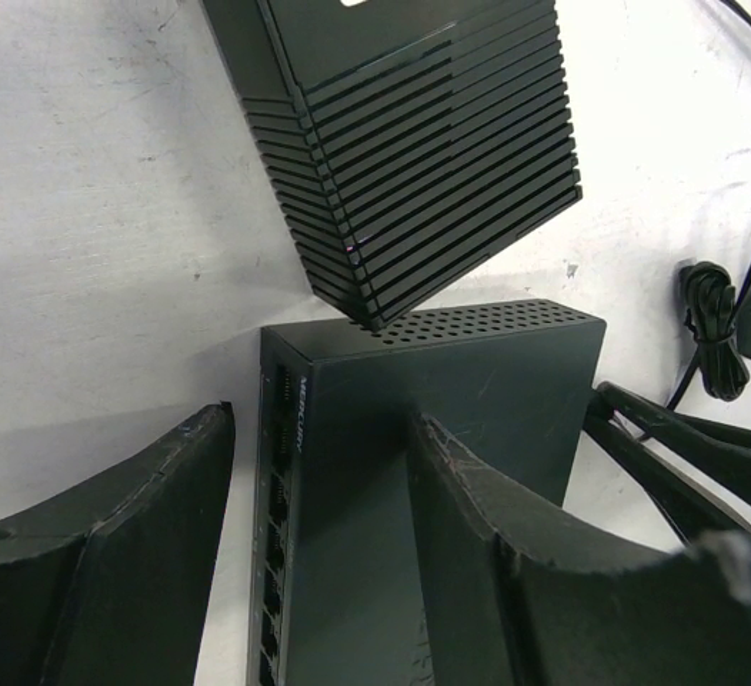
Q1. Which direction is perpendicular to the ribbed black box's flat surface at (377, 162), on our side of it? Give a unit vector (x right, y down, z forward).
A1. (0.55, 0.31, -0.78)

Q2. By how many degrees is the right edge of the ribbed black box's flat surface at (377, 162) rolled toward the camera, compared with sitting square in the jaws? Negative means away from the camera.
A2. -31

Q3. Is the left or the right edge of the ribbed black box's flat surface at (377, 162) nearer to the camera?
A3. Left

